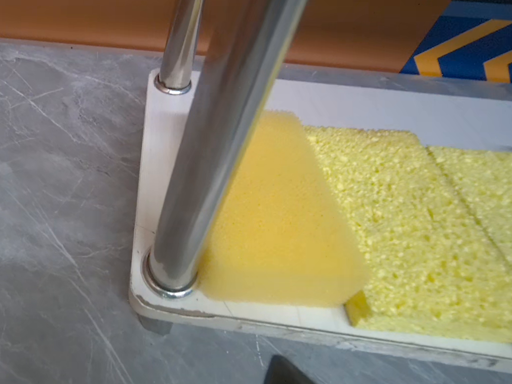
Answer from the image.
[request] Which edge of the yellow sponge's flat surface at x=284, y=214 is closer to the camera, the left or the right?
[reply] the left edge
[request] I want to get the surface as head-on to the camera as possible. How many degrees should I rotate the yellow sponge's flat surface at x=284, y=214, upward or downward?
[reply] turn it downward by 39°
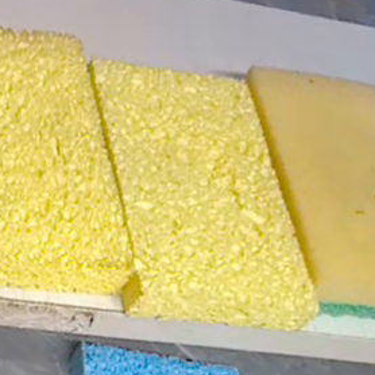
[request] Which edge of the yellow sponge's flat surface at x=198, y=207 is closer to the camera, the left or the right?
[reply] the left edge
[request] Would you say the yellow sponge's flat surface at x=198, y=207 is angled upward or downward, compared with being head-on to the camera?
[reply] upward
